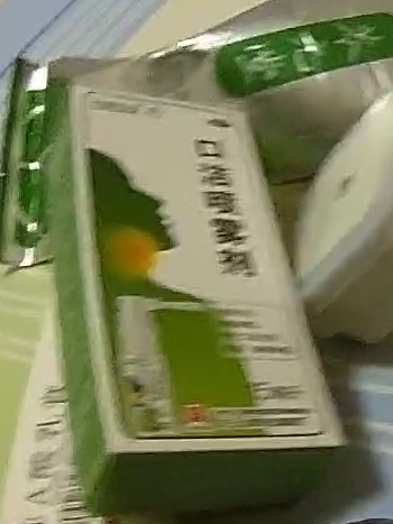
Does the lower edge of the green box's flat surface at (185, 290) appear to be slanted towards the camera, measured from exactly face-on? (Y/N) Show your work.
Normal (right, down, forward): x=0.28, y=-0.63, z=-0.73
Result: Y
